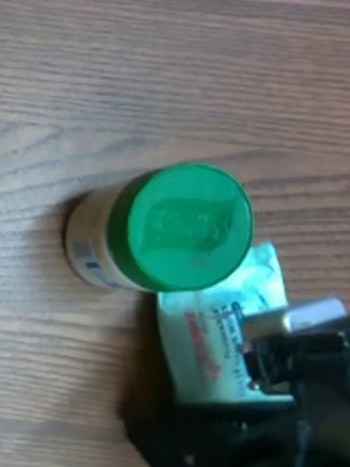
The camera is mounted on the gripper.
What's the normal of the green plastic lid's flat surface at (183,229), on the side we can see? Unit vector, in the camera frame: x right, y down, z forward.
x=0.49, y=-0.02, z=-0.87

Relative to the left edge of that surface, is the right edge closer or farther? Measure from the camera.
Farther

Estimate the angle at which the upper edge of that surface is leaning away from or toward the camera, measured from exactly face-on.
Away by 2°

